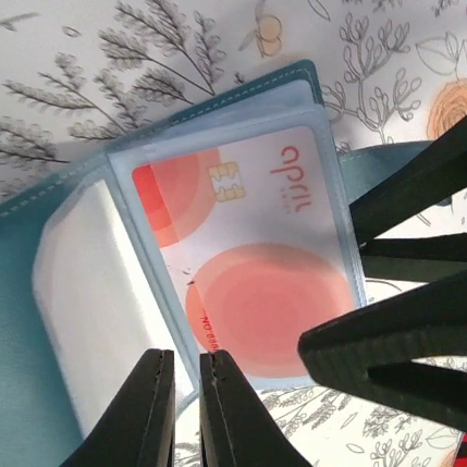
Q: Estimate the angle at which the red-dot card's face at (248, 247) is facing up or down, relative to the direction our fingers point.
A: 1 deg down
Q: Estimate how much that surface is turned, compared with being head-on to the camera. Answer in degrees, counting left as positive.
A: 13
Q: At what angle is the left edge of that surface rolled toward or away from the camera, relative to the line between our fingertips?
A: 18 deg away
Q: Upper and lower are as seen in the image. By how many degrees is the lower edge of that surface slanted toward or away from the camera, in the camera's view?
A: 31 deg away
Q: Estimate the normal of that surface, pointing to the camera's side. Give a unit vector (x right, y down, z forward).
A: (-0.22, 0.48, -0.85)
